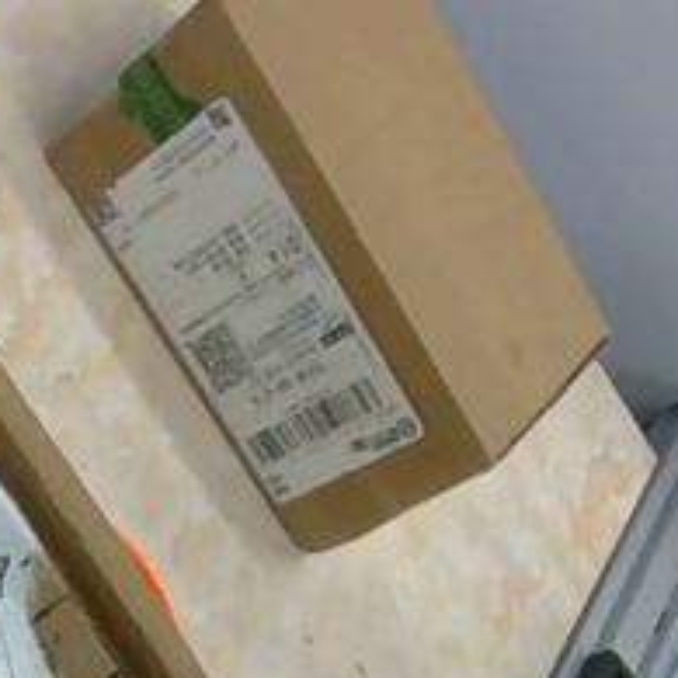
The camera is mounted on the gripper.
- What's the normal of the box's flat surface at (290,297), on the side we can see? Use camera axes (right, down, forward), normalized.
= x=-0.46, y=0.38, z=-0.80
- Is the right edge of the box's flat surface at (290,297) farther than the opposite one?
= No
